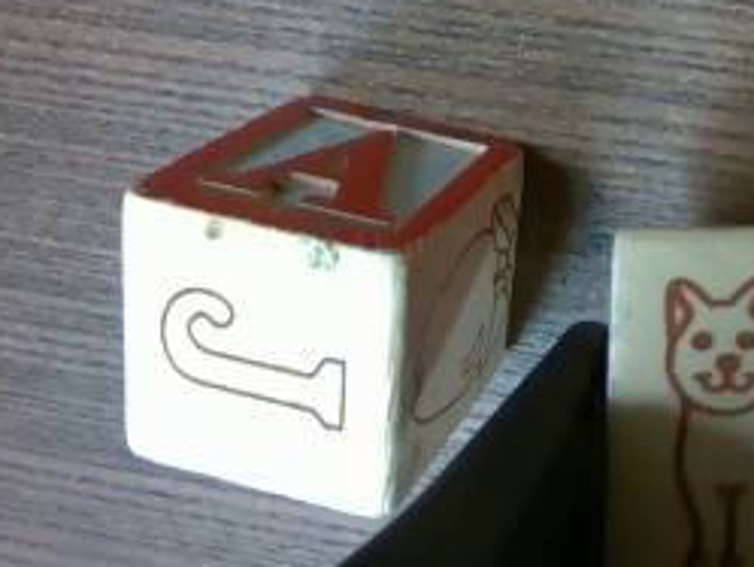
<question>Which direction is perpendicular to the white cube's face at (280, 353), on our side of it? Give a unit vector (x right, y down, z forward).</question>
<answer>[-0.47, 0.45, -0.76]</answer>
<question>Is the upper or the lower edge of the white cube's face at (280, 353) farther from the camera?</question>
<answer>the lower edge</answer>
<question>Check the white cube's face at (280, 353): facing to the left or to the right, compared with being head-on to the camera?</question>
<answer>to the left</answer>
